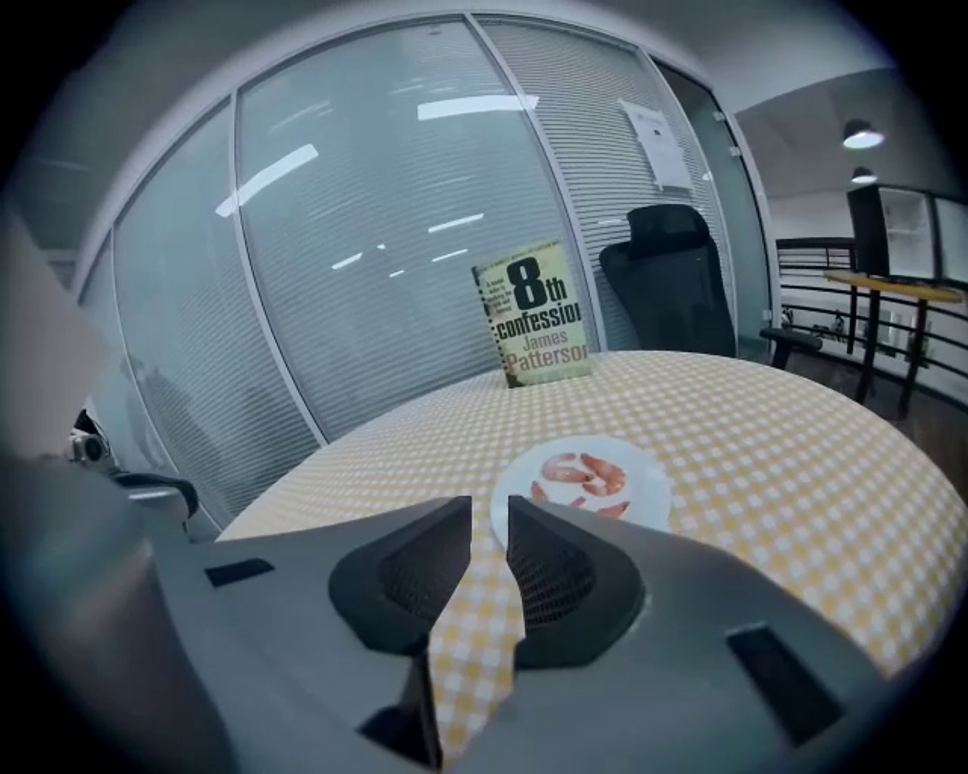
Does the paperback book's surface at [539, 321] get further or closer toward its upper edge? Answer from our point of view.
closer
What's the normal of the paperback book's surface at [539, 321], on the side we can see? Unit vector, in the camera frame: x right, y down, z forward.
(-0.36, 0.41, -0.84)
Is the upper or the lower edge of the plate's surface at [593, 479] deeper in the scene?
upper
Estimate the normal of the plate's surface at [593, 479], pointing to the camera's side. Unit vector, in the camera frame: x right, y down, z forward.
(-0.32, -0.88, -0.36)
